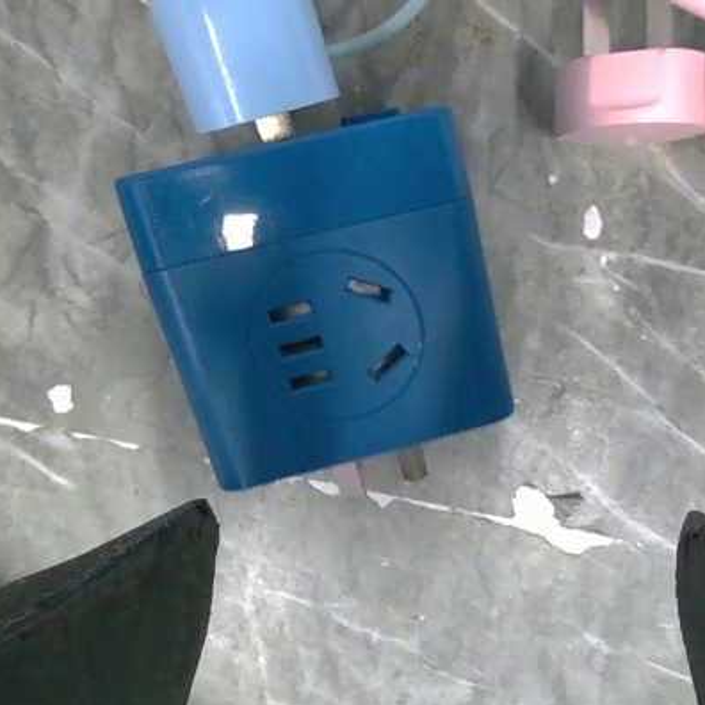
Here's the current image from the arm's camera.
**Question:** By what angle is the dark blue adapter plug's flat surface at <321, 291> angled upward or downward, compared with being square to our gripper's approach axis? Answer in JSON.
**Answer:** {"direction": "up", "degrees": 36}

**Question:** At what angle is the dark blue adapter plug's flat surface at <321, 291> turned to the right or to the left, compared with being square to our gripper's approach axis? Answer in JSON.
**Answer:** {"direction": "right", "degrees": 15}

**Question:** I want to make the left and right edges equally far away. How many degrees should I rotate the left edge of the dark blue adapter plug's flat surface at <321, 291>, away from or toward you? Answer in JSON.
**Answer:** {"turn": "none", "degrees": 0}

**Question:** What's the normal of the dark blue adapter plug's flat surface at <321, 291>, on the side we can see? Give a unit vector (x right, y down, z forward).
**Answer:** x=0.05, y=0.15, z=-0.99

